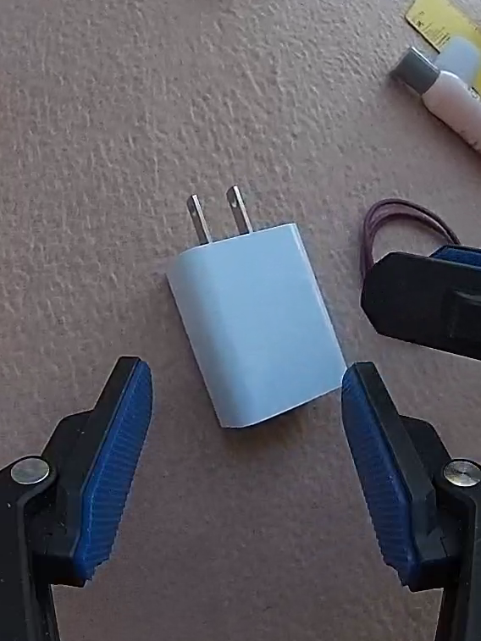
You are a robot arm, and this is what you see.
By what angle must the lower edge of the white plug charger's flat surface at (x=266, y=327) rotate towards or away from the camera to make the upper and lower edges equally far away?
Turn it away from the camera by 3 degrees

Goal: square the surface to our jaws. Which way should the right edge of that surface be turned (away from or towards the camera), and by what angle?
Turn it towards the camera by 20 degrees

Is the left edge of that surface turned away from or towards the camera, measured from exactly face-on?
Towards

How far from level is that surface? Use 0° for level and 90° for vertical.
7 degrees

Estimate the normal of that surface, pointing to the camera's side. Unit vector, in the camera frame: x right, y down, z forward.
x=0.34, y=-0.07, z=-0.94

